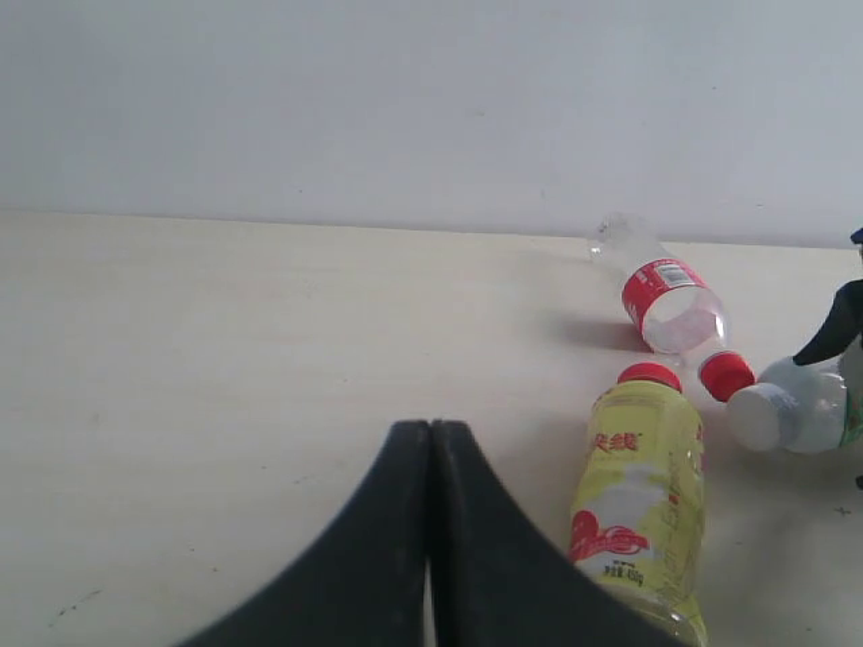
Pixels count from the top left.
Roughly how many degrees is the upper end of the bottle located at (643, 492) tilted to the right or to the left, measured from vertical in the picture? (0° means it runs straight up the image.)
4 deg to the right
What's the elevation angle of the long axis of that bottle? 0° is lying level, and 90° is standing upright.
1 deg
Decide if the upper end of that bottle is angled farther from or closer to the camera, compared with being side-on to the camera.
farther from the camera
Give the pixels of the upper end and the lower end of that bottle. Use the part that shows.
(652, 363) and (633, 634)
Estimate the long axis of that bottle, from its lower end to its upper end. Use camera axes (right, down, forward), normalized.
x=0.32, y=-0.49, z=0.81
